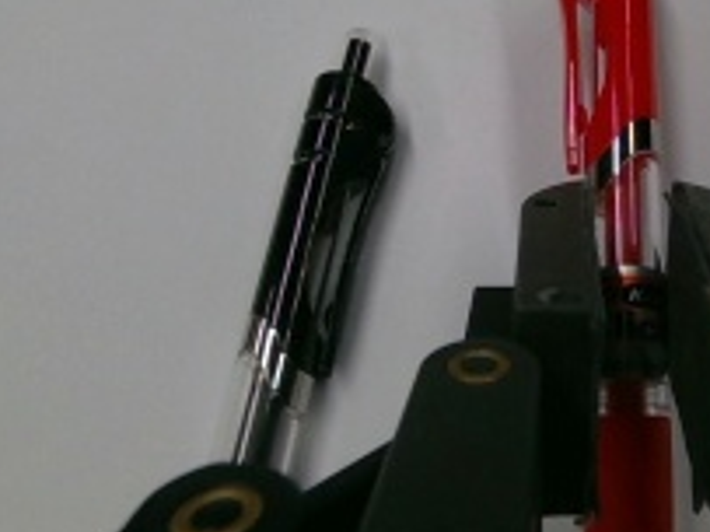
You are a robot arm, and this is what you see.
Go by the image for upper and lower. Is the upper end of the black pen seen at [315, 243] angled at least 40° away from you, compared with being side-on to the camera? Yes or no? no
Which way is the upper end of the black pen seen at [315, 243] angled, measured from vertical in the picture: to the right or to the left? right
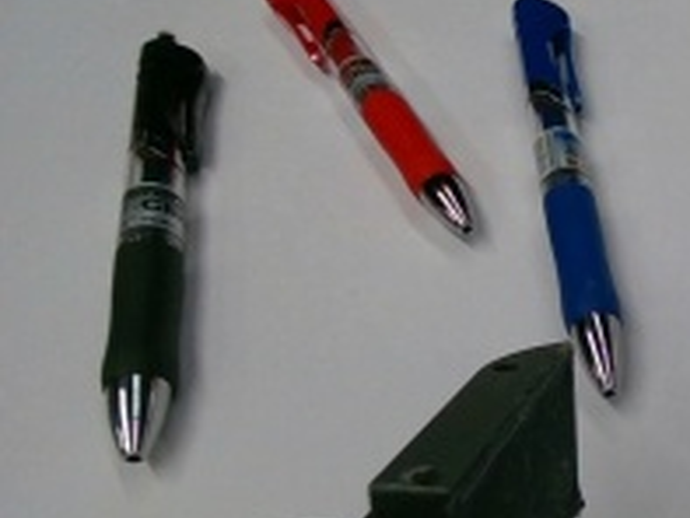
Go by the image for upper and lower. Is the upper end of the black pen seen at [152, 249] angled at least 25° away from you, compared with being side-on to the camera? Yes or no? yes
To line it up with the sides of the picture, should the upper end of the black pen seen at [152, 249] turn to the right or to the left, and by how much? turn it left by 6°
